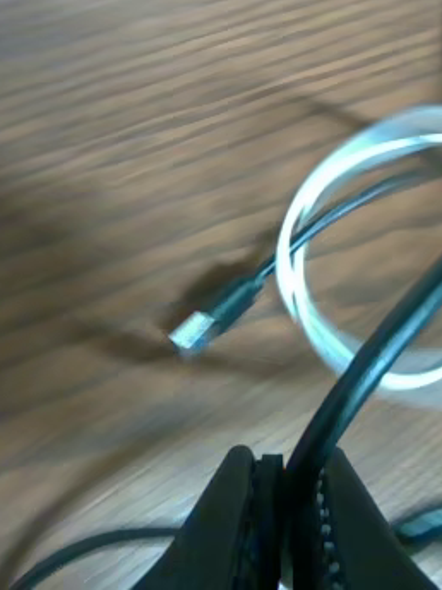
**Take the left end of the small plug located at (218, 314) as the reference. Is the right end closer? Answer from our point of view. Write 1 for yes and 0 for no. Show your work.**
Ends: right (259, 279); left (177, 350)
Axis, left to right (right, down, forward): [0.74, -0.63, 0.24]
Result: 0

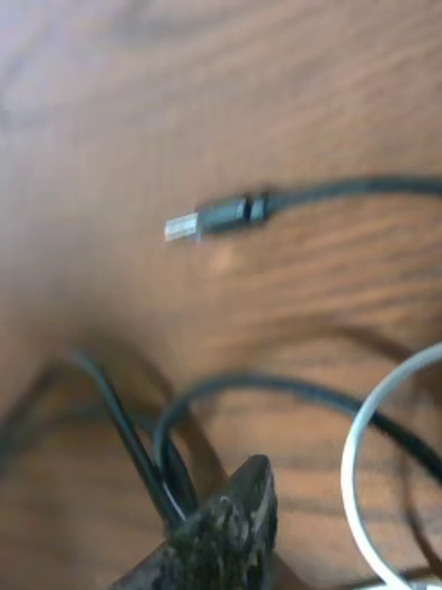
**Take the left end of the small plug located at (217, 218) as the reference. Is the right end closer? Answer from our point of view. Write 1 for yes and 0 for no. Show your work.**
Ends: right (269, 204); left (162, 232)
Axis, left to right (right, down, forward): [0.68, -0.10, -0.73]
Result: 1

